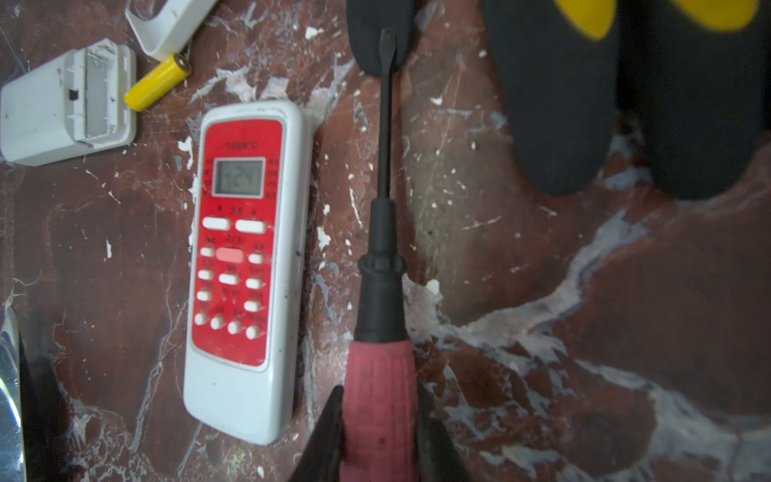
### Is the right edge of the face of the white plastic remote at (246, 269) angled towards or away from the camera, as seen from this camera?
Towards.

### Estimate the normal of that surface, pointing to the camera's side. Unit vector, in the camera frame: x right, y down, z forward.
[-0.30, -0.02, -0.95]

